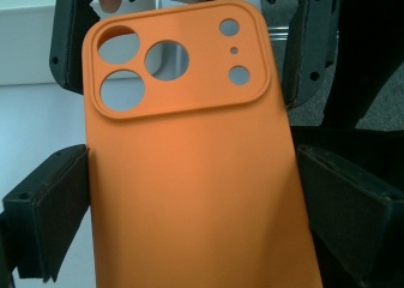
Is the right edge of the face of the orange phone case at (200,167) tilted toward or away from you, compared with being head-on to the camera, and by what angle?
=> 5 degrees away from me
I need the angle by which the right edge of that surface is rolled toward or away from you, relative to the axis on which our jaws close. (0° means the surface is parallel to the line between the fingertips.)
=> 3 degrees toward me
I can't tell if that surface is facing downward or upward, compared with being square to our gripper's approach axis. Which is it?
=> upward
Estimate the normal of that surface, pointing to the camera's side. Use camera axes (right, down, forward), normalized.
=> x=0.09, y=-0.19, z=-0.98
